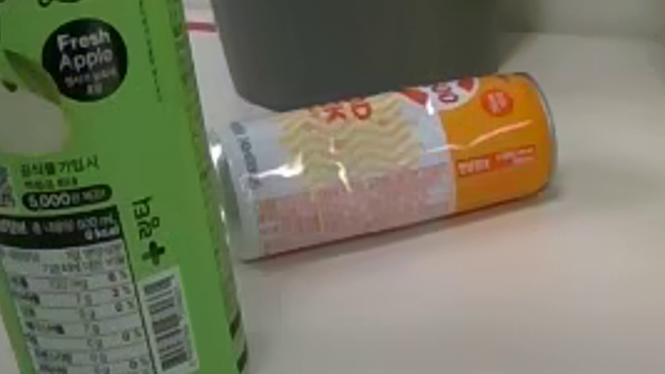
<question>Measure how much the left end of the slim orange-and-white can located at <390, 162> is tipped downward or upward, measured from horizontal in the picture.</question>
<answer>11° down</answer>
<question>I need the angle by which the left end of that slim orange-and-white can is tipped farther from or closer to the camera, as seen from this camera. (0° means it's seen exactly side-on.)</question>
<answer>15° closer</answer>
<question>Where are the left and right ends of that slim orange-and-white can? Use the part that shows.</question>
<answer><221, 194> and <554, 131></answer>
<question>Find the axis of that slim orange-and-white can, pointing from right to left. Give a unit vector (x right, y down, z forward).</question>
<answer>(-0.96, 0.19, -0.19)</answer>
